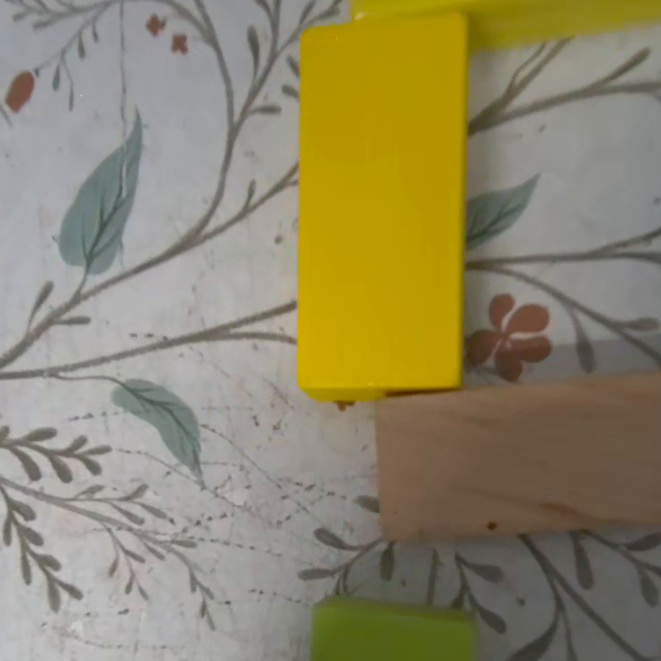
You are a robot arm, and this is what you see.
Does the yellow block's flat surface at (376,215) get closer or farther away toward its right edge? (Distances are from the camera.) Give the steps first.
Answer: Normal (right, down, forward): (-0.20, -0.25, -0.95)
Result: Closer
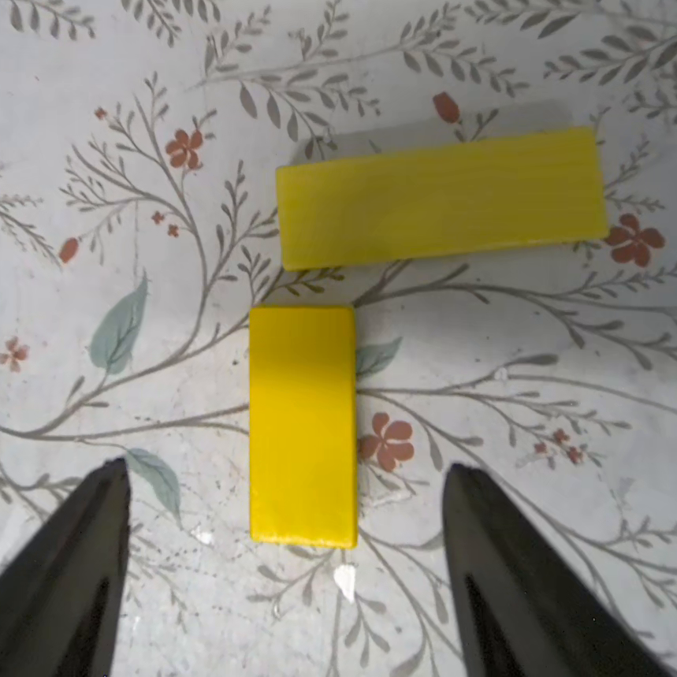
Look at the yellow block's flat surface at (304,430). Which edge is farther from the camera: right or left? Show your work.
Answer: Normal (right, down, forward): (-0.08, 0.14, -0.99)
Result: Left
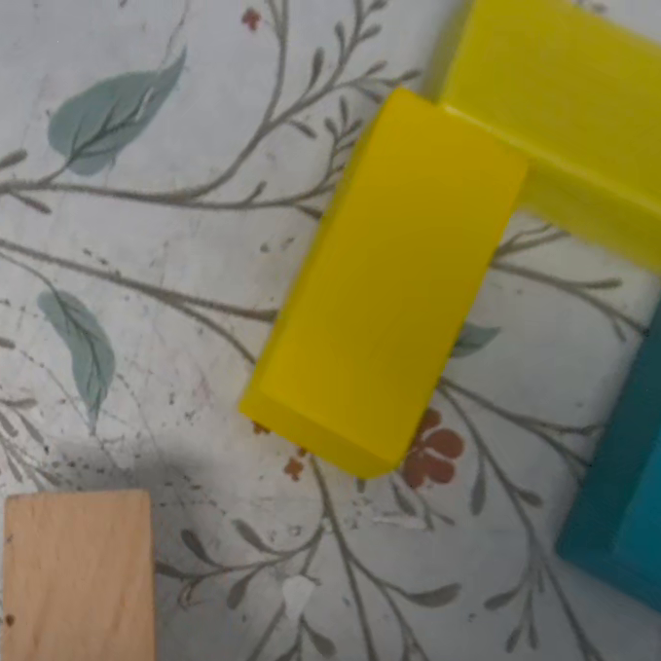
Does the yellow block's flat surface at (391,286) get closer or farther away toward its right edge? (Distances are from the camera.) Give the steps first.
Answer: Normal (right, down, forward): (0.38, -0.33, -0.87)
Result: Farther away
